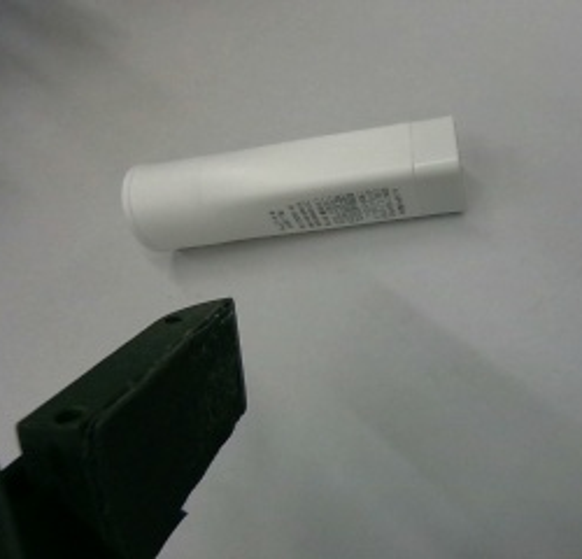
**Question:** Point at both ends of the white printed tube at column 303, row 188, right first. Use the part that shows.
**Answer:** column 459, row 163 and column 125, row 216

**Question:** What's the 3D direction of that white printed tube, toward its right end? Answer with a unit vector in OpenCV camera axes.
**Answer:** (0.93, -0.14, -0.33)

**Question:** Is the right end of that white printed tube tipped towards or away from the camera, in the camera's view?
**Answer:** towards the camera

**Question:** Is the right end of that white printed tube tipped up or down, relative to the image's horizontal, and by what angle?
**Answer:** up by 9°

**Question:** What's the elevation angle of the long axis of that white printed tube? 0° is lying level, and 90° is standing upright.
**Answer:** 1°

